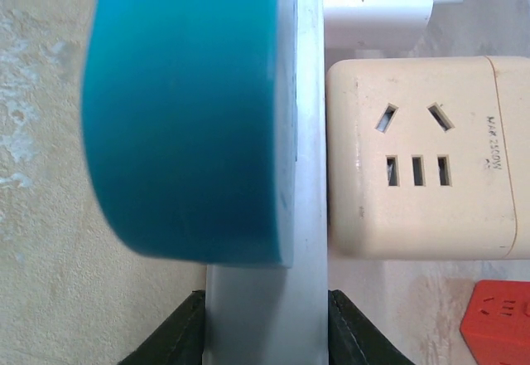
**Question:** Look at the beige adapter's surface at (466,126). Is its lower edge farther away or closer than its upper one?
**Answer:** closer

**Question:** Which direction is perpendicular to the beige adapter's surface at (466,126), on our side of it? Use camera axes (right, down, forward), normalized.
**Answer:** [-0.02, -0.21, -0.98]

